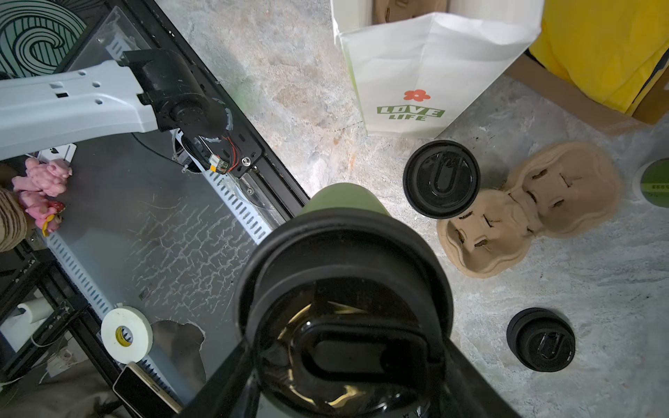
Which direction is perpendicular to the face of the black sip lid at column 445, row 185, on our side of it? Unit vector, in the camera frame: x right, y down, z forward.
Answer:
[-0.15, 0.11, -0.98]
